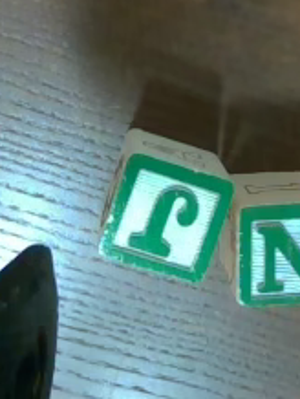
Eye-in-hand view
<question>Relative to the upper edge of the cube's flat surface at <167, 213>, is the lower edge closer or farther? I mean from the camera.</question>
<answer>Farther</answer>
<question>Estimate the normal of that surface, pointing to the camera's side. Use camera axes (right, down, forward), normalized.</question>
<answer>[0.03, 0.32, -0.95]</answer>
